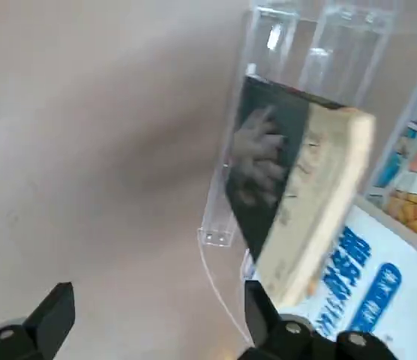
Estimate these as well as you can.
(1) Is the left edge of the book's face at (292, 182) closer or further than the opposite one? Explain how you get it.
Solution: Normal (right, down, forward): x=-0.97, y=-0.08, z=-0.25
Result: further
